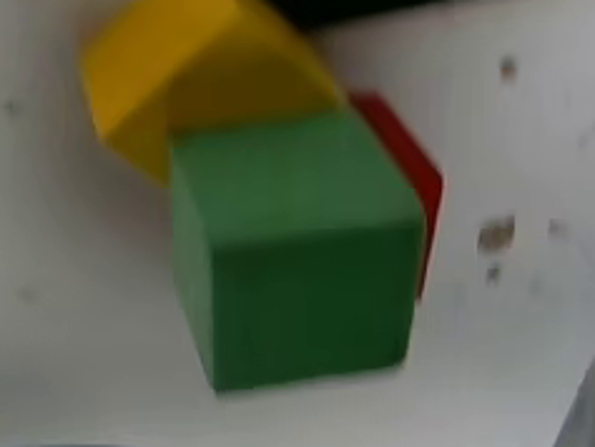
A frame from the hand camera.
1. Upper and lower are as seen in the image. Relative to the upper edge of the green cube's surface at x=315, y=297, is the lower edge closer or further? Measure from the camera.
Further.
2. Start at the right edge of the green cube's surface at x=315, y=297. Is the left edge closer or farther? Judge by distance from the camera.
Closer.
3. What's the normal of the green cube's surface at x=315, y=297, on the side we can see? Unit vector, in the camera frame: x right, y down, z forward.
[0.29, 0.57, -0.77]
